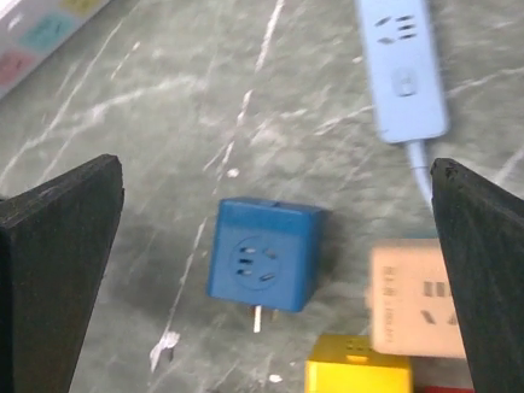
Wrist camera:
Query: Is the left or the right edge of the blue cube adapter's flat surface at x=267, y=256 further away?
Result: left
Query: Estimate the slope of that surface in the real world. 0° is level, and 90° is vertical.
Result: 2°
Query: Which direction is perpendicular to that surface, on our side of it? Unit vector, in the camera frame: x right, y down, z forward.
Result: [-0.27, 0.00, -0.96]
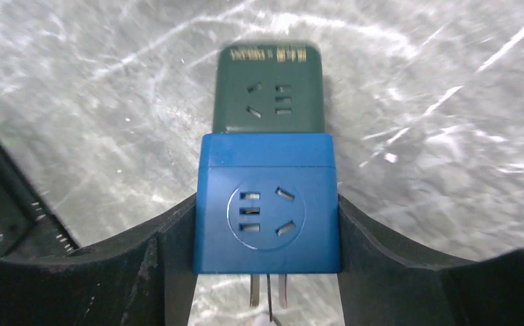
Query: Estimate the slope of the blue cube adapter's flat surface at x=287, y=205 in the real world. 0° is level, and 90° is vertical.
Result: 26°
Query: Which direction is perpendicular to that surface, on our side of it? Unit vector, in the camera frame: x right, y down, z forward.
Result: [-0.06, -0.30, -0.95]
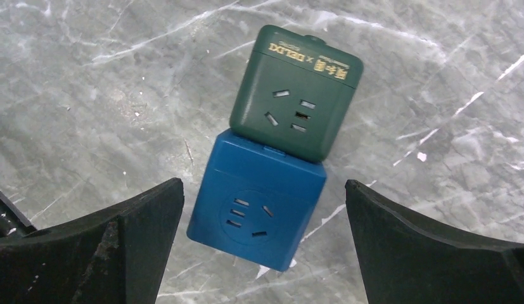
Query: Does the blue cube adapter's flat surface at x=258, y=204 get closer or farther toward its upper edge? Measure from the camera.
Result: closer
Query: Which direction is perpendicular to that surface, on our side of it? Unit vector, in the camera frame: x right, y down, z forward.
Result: [-0.09, 0.22, -0.97]
